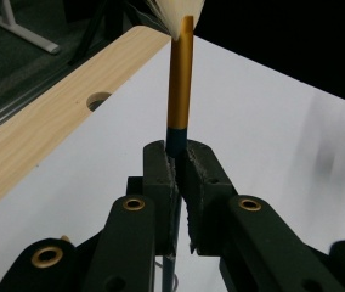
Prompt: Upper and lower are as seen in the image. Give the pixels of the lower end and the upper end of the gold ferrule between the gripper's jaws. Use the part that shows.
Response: <177, 128> and <185, 16>

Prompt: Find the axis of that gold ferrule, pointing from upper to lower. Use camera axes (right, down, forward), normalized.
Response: (-0.06, 0.95, 0.29)

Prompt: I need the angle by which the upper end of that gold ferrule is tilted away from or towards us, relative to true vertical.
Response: away by 35 degrees

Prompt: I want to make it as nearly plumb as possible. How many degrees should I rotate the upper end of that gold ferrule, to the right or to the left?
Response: turn it right by 14 degrees

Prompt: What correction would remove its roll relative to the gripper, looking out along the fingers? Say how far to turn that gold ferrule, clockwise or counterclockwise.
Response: turn it CCW by 2 degrees

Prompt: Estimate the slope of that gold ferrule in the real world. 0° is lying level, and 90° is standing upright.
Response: 54 degrees

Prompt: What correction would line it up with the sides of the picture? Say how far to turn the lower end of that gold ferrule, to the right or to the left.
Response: turn it right by 4 degrees

